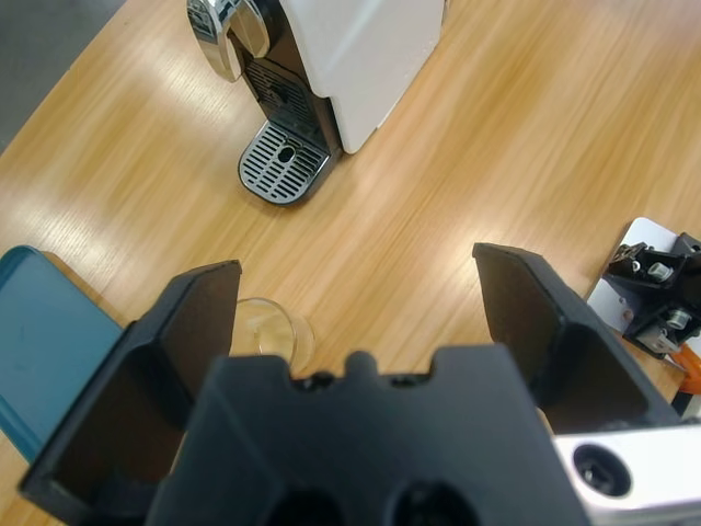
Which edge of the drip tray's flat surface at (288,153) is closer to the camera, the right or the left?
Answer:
the right edge
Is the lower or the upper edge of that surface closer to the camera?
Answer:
the lower edge
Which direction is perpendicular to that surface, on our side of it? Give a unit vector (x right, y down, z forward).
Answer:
x=-0.13, y=-0.20, z=-0.97
